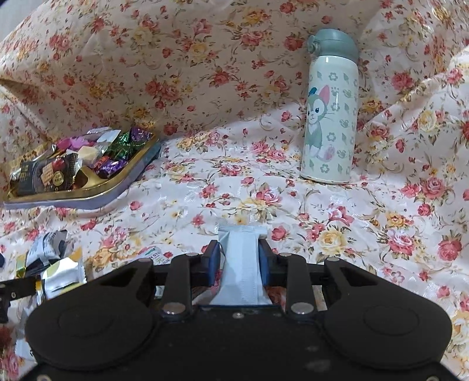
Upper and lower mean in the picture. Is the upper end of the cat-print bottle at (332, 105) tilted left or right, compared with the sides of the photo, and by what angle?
5 degrees right
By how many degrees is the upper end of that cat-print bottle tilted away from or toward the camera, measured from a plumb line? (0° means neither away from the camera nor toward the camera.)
23 degrees away
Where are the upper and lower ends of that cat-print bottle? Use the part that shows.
(334, 29) and (321, 182)
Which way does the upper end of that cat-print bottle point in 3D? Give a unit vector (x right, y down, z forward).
(0.09, -0.96, -0.27)
